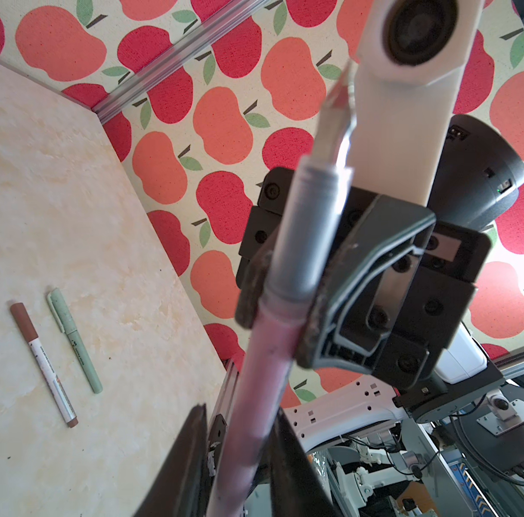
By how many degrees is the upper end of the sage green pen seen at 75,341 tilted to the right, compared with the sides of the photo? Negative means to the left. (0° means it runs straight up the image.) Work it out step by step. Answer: Ends: upper 50,290; lower 99,392
Result: -26
